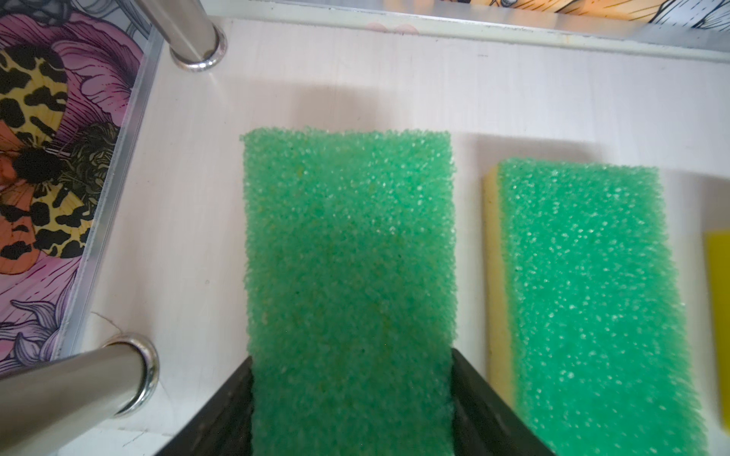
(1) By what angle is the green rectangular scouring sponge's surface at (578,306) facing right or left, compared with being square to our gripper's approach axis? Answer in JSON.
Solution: {"direction": "left", "degrees": 1}
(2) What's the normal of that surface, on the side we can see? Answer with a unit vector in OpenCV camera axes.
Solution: x=0.03, y=-0.19, z=-0.98
